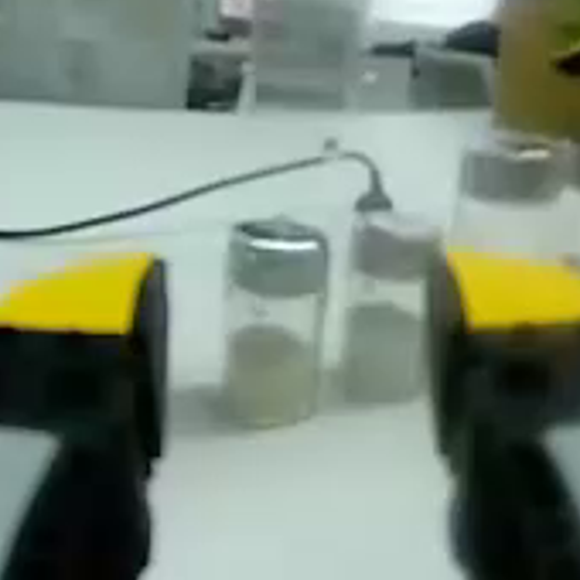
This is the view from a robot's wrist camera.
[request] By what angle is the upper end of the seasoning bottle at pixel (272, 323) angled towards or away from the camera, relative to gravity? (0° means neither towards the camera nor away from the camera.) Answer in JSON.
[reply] {"direction": "away", "degrees": 1}
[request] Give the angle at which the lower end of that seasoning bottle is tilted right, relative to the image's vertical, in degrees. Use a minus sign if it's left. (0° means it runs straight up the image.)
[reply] -2
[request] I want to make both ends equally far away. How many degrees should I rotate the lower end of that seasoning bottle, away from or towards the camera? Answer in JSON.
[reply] {"turn": "towards", "degrees": 25}
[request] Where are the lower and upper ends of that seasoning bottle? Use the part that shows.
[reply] (269, 425) and (276, 219)
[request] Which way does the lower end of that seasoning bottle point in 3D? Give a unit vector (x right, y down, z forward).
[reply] x=-0.03, y=0.93, z=0.37
